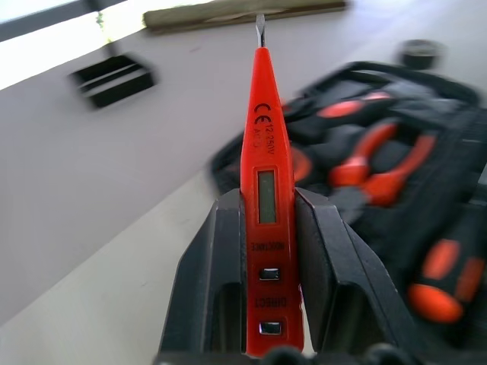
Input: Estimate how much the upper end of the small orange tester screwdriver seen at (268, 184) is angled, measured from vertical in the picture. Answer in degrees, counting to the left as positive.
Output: 3
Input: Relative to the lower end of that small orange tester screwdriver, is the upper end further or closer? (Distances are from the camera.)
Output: Further.
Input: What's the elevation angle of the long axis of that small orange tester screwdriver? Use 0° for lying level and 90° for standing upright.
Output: 28°.
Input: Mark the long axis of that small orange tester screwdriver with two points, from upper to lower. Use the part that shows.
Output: (260, 14) and (275, 356)
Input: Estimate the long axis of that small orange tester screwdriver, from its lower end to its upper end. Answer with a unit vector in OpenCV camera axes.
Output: x=-0.02, y=-0.96, z=0.28
